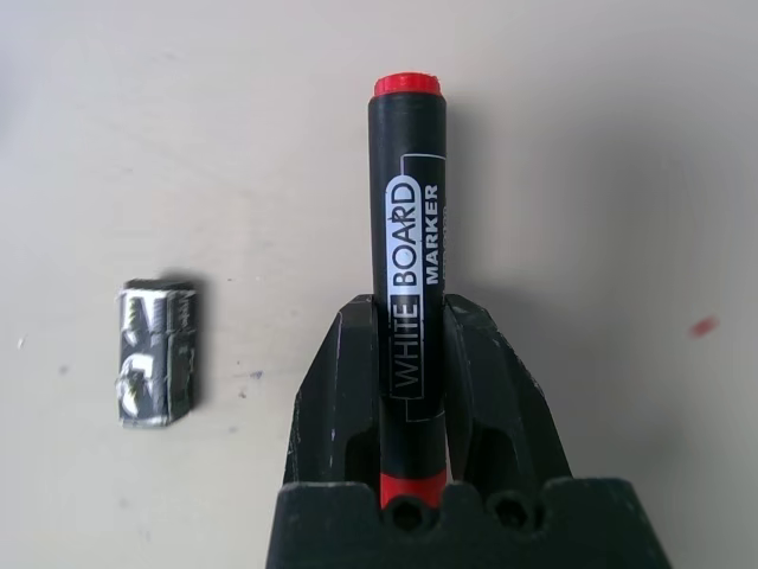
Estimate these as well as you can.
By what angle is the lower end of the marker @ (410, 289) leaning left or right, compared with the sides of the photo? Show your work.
Ends: lower (412, 507); upper (406, 72)
Result: Right by 1°.
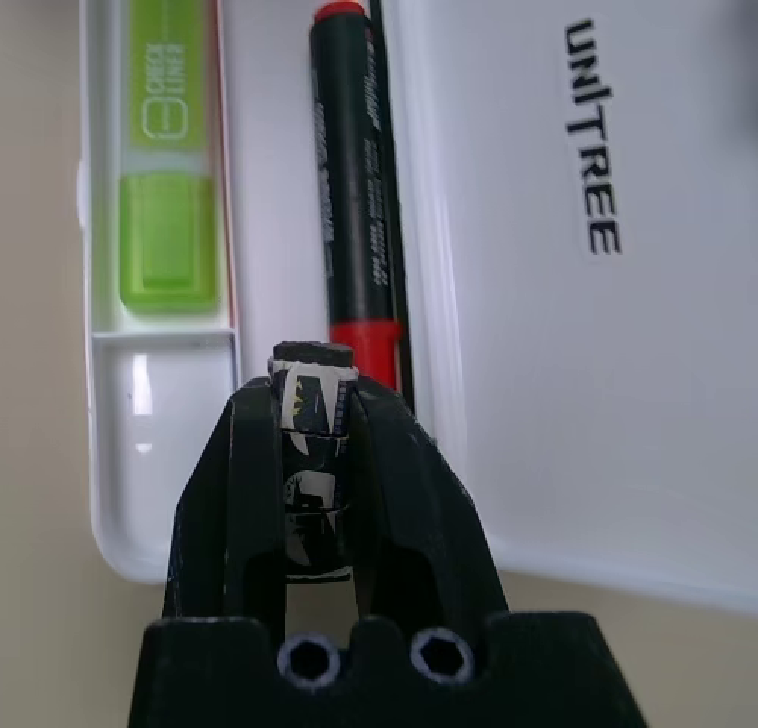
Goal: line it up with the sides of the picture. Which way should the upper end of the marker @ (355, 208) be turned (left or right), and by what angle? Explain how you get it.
Ends: upper (339, 1); lower (368, 389)
Result: Turn it right by 4°.
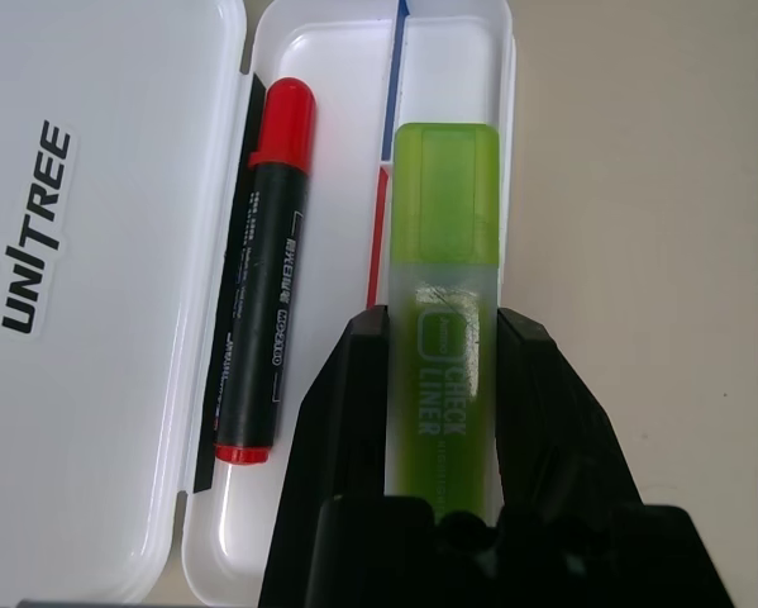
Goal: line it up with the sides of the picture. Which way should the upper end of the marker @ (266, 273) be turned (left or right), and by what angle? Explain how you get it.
Ends: upper (293, 78); lower (242, 464)
Result: Turn it left by 8°.
